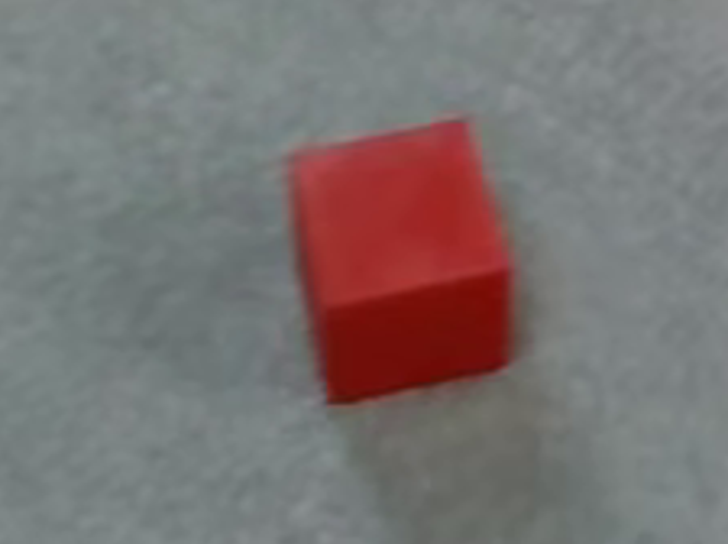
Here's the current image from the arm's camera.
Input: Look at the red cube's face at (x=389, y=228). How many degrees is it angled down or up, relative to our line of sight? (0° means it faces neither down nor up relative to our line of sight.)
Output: Up by 36°.
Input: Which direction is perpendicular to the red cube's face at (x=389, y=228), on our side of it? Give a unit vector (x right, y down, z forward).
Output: x=-0.04, y=-0.56, z=-0.83
